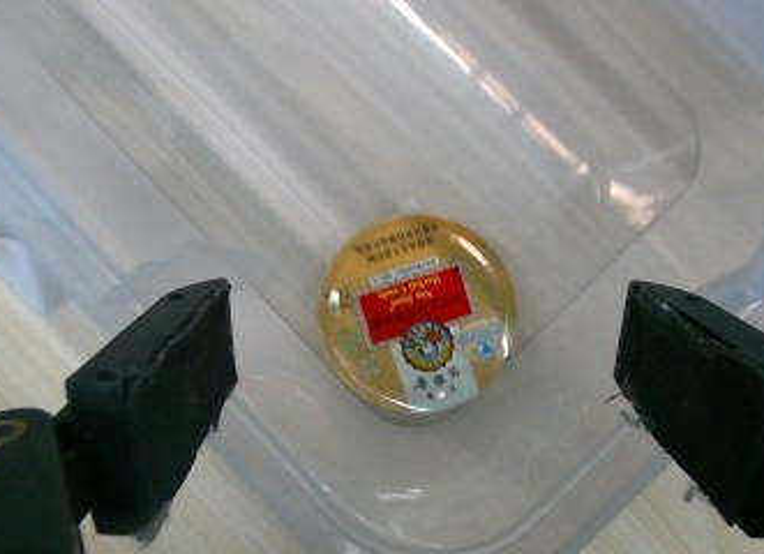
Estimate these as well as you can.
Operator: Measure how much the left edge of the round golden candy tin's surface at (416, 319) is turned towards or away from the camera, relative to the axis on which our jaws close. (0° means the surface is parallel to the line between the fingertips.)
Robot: away by 2°
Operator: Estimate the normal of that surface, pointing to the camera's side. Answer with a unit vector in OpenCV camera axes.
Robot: [-0.03, -0.01, -1.00]
